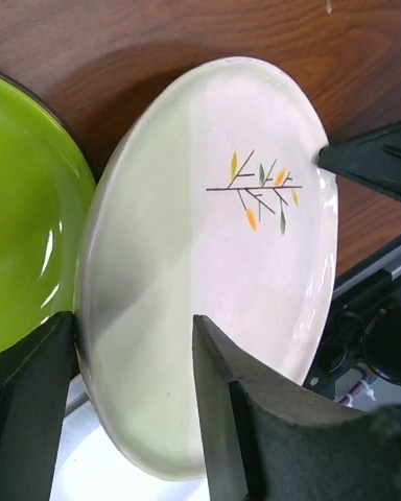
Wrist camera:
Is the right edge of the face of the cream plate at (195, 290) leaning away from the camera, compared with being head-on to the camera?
Yes.
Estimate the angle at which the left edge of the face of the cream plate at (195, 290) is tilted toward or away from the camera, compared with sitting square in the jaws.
43° toward the camera.
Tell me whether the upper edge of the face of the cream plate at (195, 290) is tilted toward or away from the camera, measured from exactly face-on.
Toward the camera.
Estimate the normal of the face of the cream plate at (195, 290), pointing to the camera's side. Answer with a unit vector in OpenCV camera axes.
(0.76, 0.14, -0.63)
